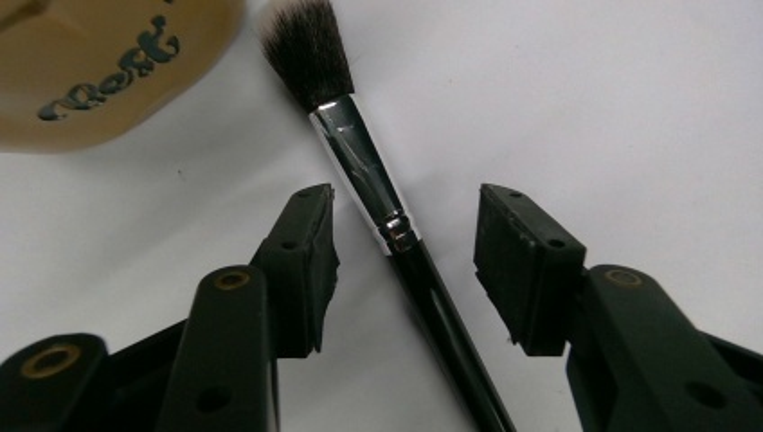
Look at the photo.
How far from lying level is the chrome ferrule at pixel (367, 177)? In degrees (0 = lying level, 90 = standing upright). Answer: 0 degrees
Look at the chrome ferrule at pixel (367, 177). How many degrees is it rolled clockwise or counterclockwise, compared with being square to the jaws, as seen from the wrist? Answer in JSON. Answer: {"direction": "CCW", "degrees": 26}
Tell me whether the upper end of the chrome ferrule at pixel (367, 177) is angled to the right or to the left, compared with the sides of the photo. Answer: left
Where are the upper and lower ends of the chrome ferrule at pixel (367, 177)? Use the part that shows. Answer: (329, 100) and (403, 251)
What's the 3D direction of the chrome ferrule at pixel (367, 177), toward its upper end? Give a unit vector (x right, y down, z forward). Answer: x=-0.44, y=-0.89, z=-0.09
